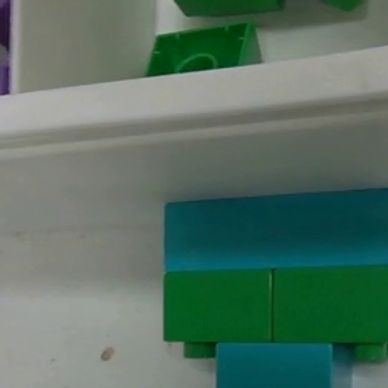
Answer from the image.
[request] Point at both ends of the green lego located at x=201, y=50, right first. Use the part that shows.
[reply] x=258, y=42 and x=142, y=57
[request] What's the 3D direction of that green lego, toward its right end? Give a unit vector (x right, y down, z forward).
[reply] x=0.90, y=-0.06, z=-0.44
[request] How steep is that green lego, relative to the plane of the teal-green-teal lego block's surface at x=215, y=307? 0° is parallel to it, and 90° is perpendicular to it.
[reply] 1°
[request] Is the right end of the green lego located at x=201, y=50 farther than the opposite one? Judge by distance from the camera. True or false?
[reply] false
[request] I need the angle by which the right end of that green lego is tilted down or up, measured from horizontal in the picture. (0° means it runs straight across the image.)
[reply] 7° up
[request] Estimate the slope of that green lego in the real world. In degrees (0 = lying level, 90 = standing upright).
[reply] 1°
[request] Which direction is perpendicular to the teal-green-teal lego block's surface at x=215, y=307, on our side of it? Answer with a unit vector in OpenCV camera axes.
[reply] x=-0.42, y=-0.24, z=-0.88
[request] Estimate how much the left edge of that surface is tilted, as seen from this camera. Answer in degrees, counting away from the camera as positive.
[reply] 23
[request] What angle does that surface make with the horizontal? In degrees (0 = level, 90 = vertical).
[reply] 1°
